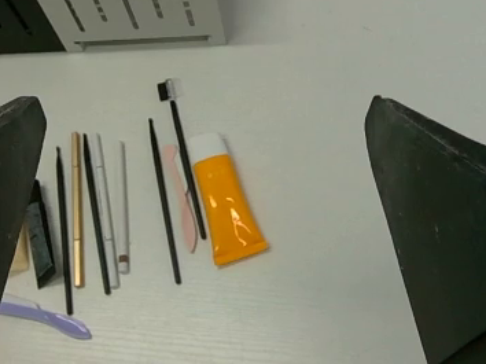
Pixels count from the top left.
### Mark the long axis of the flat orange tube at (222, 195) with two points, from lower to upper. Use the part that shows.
(243, 259) and (203, 135)

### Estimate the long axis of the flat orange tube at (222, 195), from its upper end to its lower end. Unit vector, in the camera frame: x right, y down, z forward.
(0.31, 0.89, -0.34)

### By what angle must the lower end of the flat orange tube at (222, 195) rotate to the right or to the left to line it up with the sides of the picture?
turn it left by 18 degrees

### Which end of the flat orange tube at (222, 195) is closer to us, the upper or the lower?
lower

